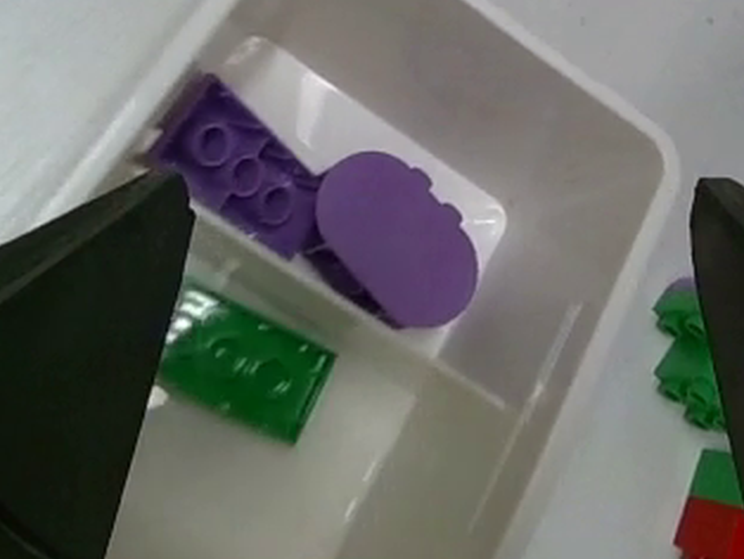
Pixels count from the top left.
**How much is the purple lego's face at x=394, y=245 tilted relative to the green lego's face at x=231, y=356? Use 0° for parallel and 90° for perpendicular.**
6°

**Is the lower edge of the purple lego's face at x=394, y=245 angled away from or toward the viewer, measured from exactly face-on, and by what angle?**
6° toward

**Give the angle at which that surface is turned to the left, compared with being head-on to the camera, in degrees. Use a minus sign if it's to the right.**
-22

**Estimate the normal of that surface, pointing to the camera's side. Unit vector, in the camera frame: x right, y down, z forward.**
(0.36, -0.07, -0.93)

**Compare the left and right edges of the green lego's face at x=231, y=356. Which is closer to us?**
left

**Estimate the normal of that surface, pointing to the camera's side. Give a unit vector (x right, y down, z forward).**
(0.32, 0.02, -0.95)

